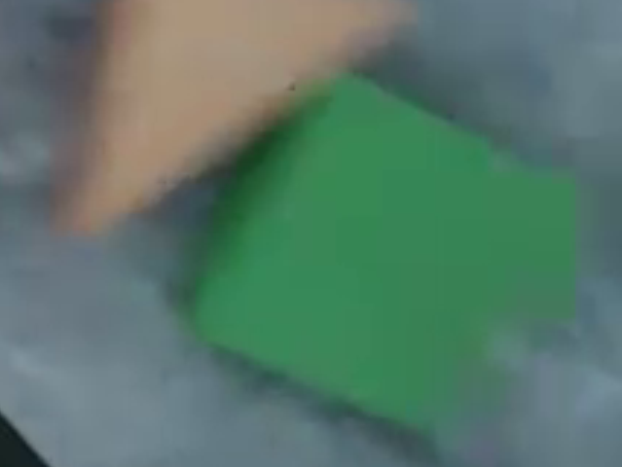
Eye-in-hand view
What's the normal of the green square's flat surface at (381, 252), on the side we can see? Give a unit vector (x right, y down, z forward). (0.53, 0.32, -0.79)
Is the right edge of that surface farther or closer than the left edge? Farther
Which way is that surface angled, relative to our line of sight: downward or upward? Down
